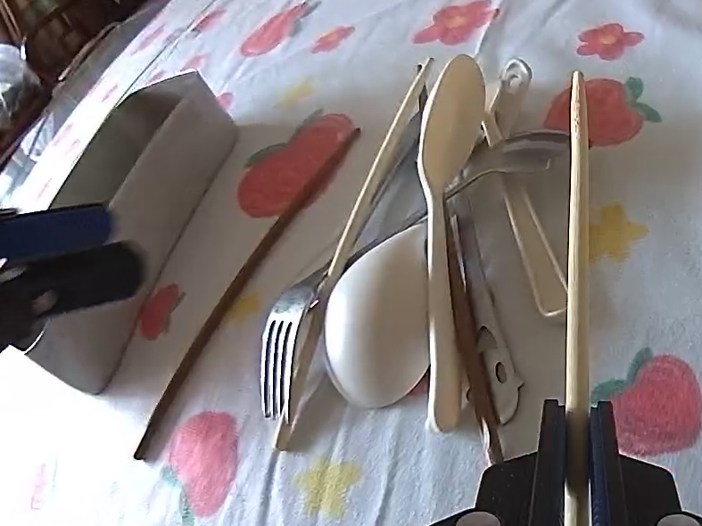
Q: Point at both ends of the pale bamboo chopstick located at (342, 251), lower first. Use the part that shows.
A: (275, 449) and (431, 60)
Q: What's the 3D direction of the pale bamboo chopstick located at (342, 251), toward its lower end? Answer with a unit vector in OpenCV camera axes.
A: [-0.33, 0.83, -0.45]
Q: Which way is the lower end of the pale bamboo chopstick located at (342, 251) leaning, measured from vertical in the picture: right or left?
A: left
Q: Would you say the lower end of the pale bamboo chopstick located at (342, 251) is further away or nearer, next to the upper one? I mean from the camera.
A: nearer
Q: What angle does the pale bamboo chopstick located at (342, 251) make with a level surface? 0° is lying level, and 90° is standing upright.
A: 0°
